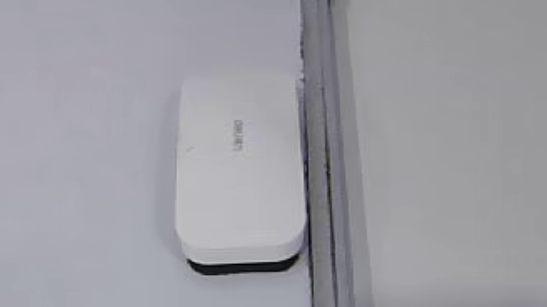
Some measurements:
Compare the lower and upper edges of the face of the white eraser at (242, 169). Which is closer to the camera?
lower
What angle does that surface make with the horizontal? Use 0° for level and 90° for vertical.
1°
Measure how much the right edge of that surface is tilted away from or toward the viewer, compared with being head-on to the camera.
toward by 5°
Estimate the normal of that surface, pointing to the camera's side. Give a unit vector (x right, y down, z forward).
(-0.03, -0.75, -0.66)
